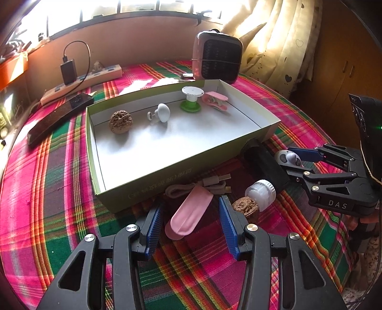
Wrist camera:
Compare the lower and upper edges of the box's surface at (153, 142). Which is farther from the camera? The upper edge
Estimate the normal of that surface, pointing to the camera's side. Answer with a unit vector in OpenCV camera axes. (0.12, -0.65, -0.75)
